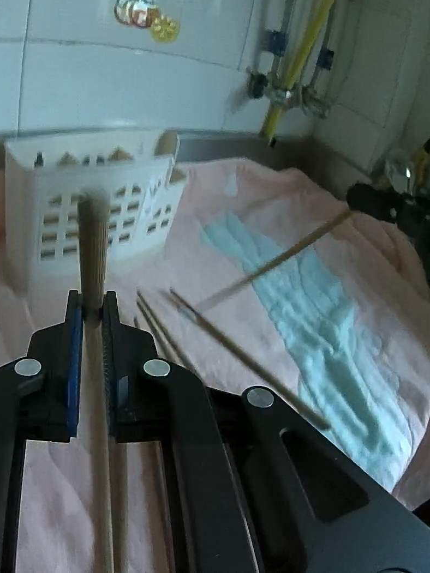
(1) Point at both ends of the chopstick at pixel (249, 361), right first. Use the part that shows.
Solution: (327, 429) and (168, 291)
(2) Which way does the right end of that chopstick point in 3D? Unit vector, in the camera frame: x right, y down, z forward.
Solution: (0.76, 0.61, -0.23)
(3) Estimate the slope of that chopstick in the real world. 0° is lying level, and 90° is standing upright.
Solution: 0°
